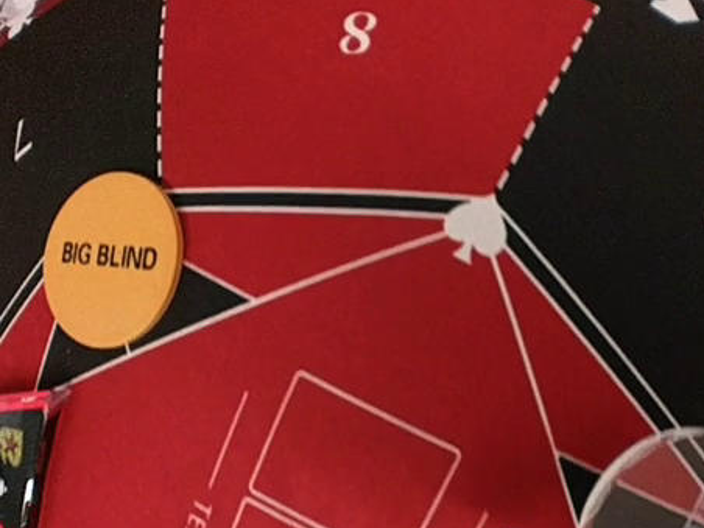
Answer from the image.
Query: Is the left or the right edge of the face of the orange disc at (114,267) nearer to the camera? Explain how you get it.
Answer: Normal (right, down, forward): [-0.17, -0.11, -0.98]
Result: The right edge.
